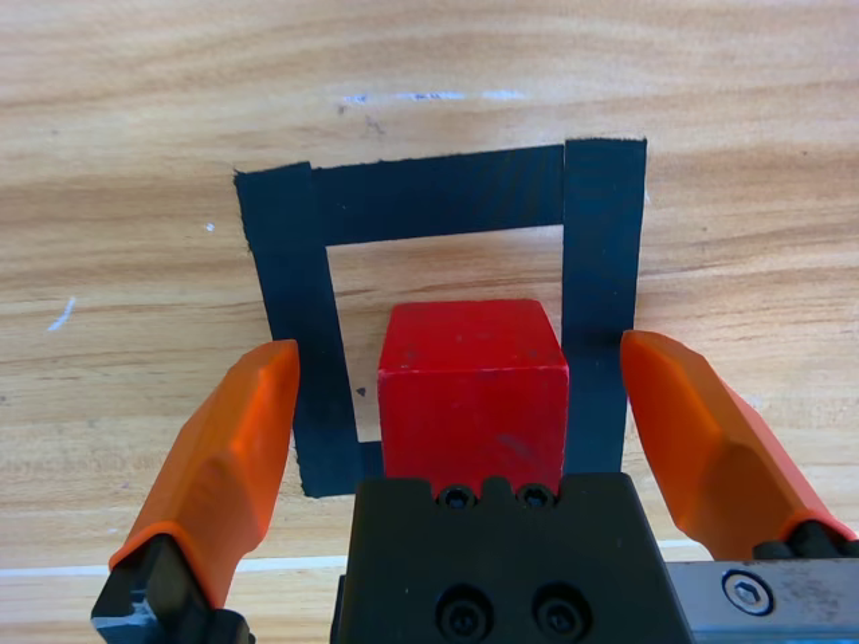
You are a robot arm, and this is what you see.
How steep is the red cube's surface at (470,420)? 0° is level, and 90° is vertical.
1 deg
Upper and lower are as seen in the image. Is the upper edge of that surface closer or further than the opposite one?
closer
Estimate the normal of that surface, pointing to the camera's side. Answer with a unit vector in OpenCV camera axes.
x=-0.04, y=0.37, z=-0.93
